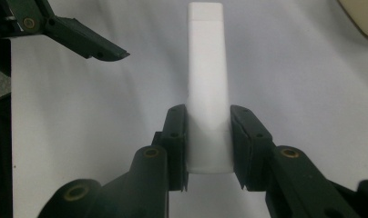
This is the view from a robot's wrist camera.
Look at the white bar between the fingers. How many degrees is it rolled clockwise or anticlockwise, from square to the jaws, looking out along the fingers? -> 0°
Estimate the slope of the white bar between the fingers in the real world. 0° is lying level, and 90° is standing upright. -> 5°
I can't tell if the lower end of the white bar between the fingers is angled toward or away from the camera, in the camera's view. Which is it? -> toward the camera
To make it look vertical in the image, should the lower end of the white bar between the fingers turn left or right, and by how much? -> turn it left by 1°
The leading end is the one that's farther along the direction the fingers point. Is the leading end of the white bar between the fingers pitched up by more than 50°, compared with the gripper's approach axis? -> yes
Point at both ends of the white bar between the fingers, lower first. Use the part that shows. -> <210, 173> and <207, 2>
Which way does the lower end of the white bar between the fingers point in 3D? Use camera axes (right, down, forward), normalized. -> [-0.01, 0.98, -0.22]
